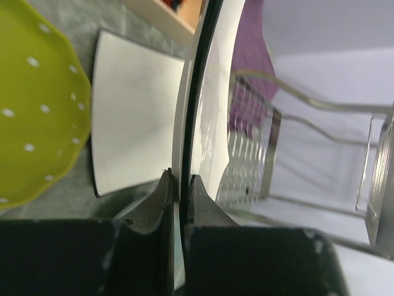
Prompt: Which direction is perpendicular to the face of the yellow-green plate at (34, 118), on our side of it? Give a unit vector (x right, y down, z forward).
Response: [0.84, 0.14, -0.53]

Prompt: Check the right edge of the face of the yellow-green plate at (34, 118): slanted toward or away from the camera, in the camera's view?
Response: away

